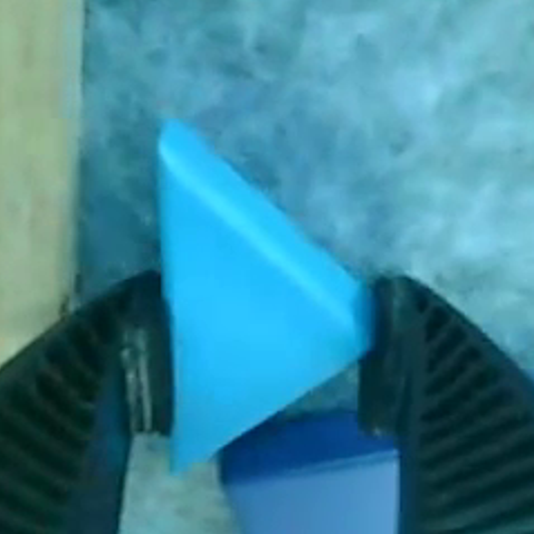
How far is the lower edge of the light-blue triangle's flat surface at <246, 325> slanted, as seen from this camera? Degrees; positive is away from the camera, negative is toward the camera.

36

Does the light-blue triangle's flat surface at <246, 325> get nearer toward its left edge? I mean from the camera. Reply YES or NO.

NO

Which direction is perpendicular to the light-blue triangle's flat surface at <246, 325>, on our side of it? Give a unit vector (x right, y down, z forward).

[-0.11, 0.54, -0.83]

